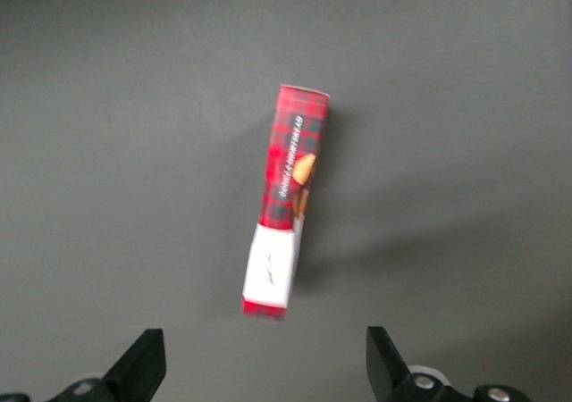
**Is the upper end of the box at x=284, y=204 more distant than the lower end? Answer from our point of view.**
No.

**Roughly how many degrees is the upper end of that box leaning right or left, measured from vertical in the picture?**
11 degrees right.

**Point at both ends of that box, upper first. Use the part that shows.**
x=307, y=88 and x=261, y=316

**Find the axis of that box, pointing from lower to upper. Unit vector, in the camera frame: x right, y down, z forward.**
x=0.20, y=-0.96, z=-0.20

